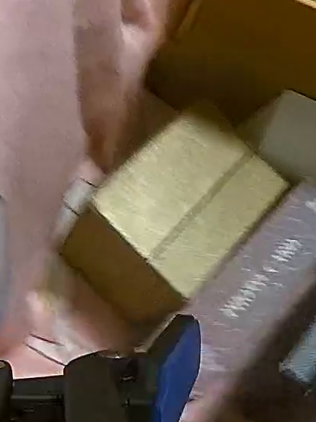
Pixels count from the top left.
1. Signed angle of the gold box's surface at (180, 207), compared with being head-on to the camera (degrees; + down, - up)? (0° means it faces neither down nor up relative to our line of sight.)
-20
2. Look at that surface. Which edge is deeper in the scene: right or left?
right
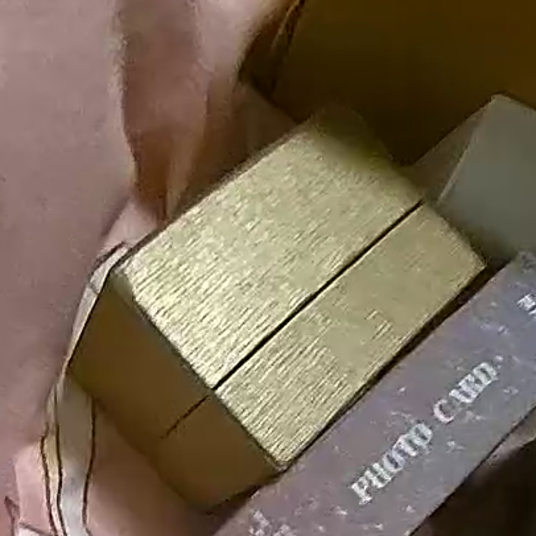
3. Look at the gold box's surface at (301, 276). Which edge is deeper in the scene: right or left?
right
